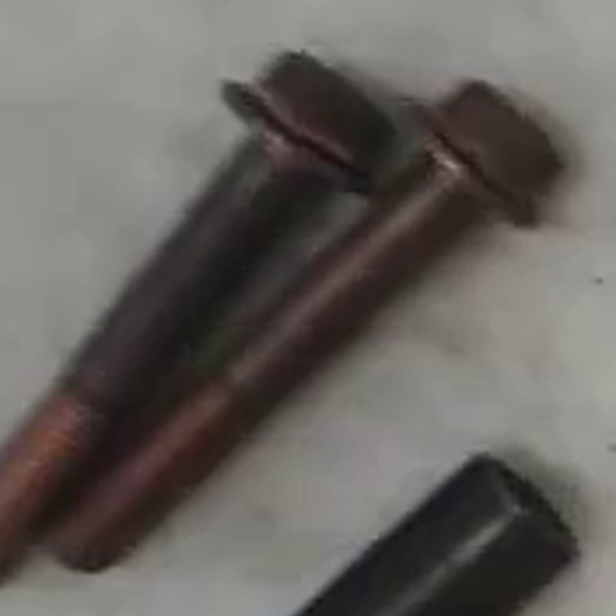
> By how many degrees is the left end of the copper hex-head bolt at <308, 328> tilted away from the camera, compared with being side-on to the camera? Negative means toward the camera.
15
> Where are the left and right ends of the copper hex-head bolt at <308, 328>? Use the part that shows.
<67, 561> and <530, 114>
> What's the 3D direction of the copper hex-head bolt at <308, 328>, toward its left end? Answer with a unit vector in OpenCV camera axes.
[-0.67, 0.70, 0.25]
